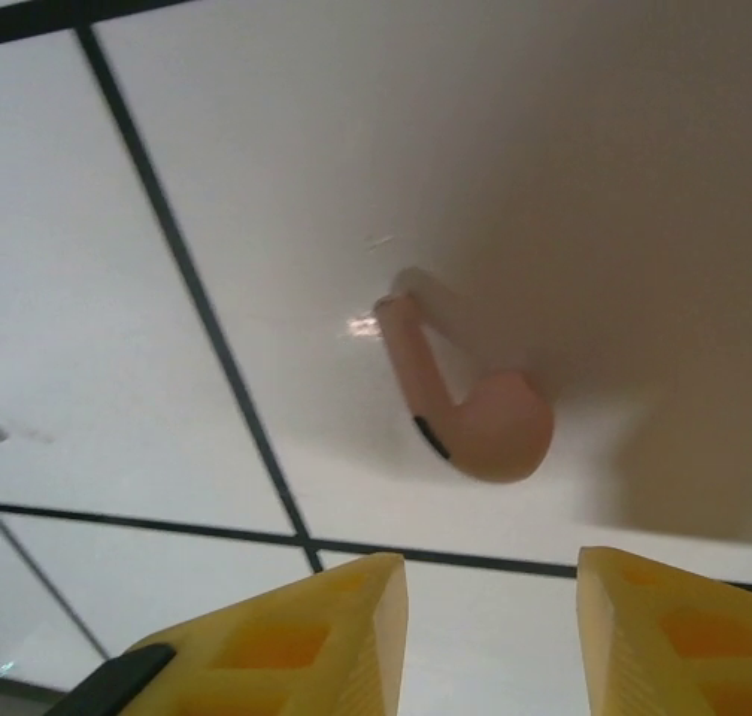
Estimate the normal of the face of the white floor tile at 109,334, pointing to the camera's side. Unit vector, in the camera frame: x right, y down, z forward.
x=-0.39, y=0.52, z=-0.76
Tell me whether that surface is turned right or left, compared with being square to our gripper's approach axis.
Left.
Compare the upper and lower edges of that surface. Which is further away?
The lower edge.
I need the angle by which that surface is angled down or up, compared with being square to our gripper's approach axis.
6° down.
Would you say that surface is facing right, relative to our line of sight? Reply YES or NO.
NO
